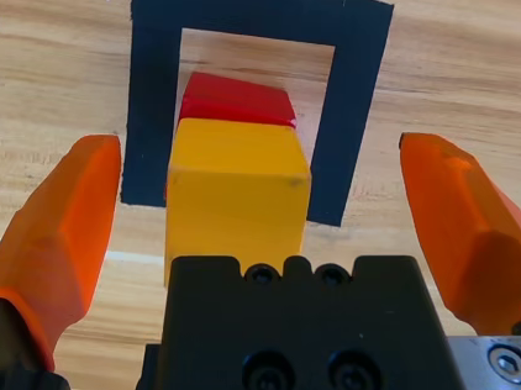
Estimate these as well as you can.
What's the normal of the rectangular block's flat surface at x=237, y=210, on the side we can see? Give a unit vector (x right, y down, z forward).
[0.03, 0.47, -0.88]
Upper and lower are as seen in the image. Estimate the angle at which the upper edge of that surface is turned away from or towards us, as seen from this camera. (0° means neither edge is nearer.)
Towards by 30 deg
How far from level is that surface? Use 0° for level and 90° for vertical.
1 deg
